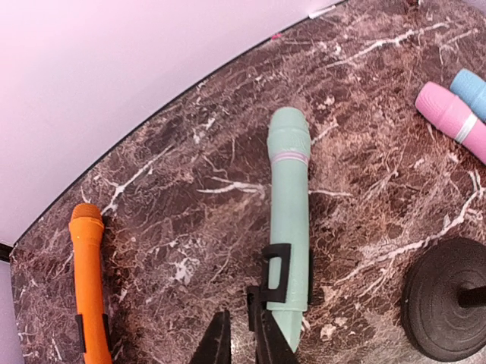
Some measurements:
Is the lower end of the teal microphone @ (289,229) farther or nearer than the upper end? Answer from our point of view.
Nearer.
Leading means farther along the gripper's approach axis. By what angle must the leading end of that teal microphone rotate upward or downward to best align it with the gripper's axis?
Turn it down by 38 degrees.
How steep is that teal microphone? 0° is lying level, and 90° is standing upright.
4 degrees.
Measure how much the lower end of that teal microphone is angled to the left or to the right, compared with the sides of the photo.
Left by 1 degree.
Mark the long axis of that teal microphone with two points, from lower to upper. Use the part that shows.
(284,351) and (287,107)
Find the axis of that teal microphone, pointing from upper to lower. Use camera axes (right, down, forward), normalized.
x=-0.08, y=0.88, z=-0.47
